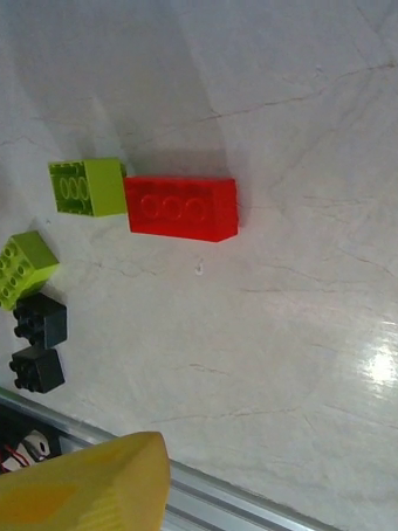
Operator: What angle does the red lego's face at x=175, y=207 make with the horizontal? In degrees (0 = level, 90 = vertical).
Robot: 3 degrees.
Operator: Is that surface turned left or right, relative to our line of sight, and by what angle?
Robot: 41 degrees left.
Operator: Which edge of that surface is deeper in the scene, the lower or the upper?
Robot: Lower.
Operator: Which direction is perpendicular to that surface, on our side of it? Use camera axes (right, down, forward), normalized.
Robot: (-0.62, 0.23, -0.75)
